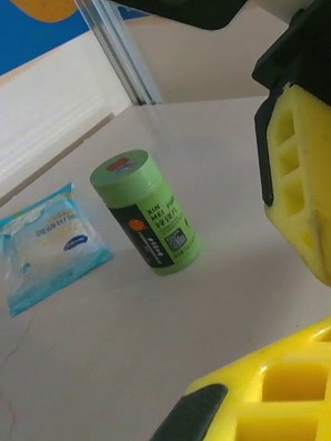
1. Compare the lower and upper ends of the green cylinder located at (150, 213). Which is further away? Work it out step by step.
Ends: upper (116, 155); lower (182, 268)
Axis, lower to upper (right, down, forward): x=-0.41, y=-0.77, z=-0.48
Result: The lower end
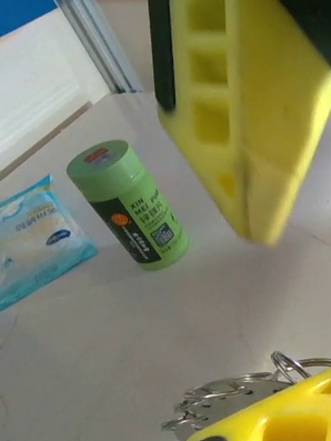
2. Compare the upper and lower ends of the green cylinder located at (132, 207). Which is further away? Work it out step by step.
Ends: upper (90, 147); lower (172, 263)
Axis, lower to upper (right, down, forward): x=-0.45, y=-0.73, z=-0.51
Result: The lower end
